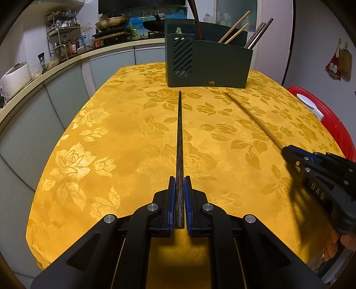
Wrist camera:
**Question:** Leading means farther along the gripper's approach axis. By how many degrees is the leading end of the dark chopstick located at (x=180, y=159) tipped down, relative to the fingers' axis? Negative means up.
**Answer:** -30

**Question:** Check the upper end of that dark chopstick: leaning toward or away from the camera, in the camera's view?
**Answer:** Away from the camera.

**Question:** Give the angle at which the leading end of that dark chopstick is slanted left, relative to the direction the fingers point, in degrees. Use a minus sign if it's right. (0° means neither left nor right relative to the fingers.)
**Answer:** -1

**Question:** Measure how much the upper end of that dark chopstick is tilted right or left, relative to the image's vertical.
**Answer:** 0°.

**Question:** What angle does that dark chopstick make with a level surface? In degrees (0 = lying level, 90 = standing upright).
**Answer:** 2°.

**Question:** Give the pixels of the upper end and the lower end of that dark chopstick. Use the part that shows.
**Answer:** (x=179, y=90) and (x=179, y=228)

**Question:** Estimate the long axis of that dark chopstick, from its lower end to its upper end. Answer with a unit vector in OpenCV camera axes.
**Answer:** x=0.01, y=-0.70, z=0.72

